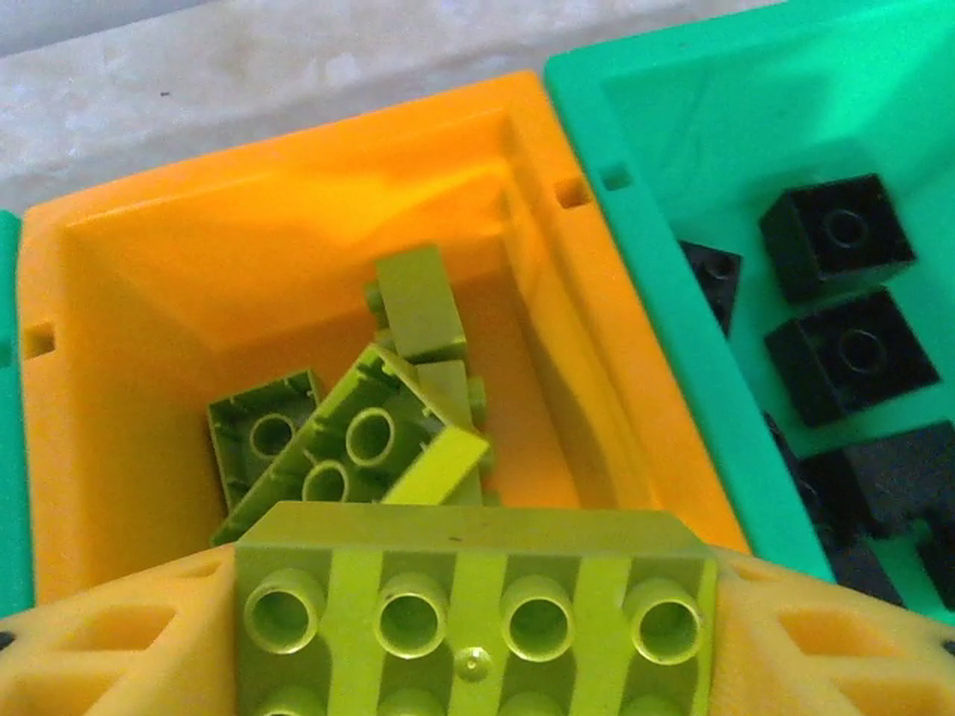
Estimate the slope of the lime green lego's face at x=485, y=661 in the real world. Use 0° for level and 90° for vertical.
22 degrees.
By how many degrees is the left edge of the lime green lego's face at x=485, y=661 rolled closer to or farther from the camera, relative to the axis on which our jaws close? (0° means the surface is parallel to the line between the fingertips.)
1 degree farther.
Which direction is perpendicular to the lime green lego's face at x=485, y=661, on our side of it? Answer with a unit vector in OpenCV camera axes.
(0.00, 0.05, -1.00)
